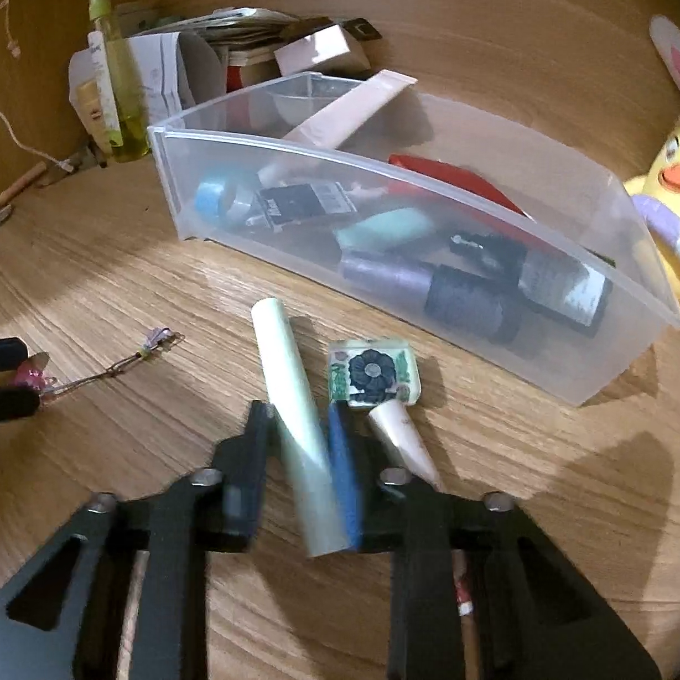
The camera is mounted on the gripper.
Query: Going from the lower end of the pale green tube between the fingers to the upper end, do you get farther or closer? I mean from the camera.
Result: Farther.
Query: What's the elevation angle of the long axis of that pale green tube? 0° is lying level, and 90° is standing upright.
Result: 1°.
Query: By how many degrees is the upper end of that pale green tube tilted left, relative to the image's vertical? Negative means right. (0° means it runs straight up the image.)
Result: 15
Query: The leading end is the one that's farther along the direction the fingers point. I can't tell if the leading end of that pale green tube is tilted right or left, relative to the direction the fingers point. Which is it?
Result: Left.
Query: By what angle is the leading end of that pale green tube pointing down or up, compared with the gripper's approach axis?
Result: 35° up.
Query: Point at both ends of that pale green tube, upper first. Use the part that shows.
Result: 266,298 and 332,552
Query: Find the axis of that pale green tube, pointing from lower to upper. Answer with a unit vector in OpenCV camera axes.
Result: (-0.30, -0.77, 0.57)
